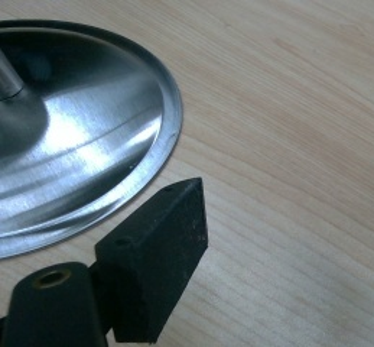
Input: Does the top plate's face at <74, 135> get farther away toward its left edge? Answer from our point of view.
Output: yes
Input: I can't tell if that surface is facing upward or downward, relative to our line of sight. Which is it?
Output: up
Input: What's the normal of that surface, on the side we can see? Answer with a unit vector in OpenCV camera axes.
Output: (-0.09, -0.51, -0.86)
